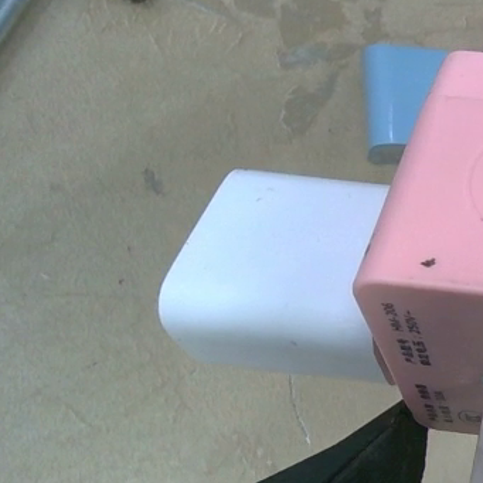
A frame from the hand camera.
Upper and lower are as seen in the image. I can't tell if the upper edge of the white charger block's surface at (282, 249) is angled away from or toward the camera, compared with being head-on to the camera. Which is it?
away
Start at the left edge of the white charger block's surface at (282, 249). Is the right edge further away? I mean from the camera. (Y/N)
N
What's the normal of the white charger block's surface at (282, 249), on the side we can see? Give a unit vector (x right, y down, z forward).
x=-0.36, y=-0.57, z=-0.74
